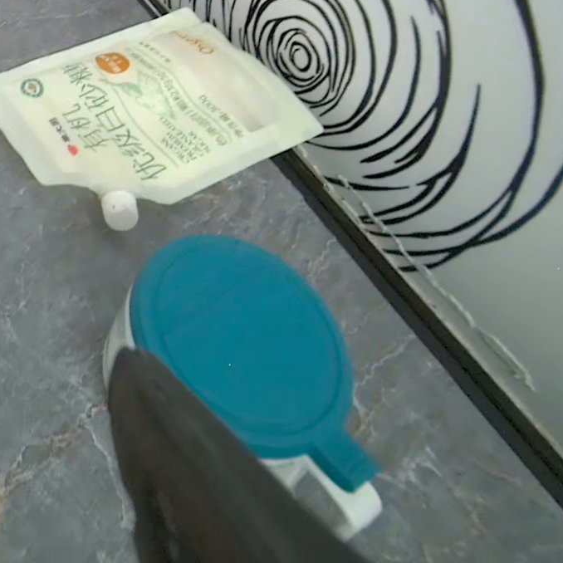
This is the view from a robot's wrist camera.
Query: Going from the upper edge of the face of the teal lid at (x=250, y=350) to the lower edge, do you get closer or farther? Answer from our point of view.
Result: Closer.
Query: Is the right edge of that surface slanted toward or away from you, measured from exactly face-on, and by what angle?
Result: 23 deg away.
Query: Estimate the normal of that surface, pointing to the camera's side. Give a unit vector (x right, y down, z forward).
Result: [0.39, -0.41, -0.82]
